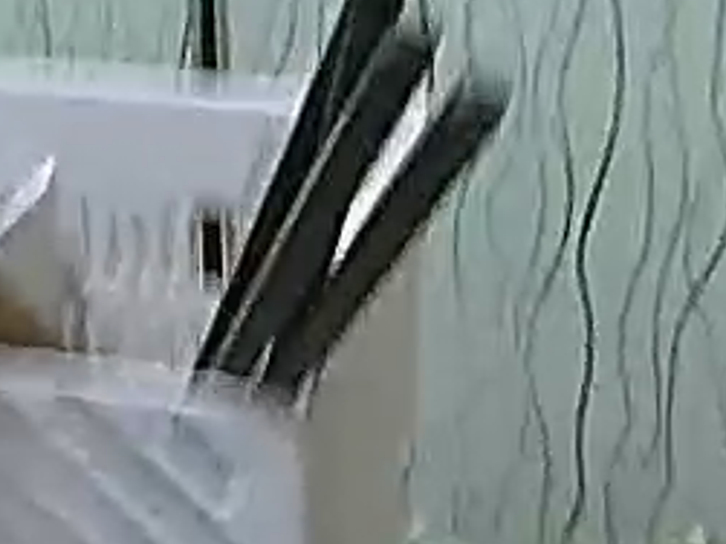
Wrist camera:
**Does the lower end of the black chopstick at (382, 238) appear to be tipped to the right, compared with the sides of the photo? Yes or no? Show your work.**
Ends: lower (272, 395); upper (492, 80)
Result: No.

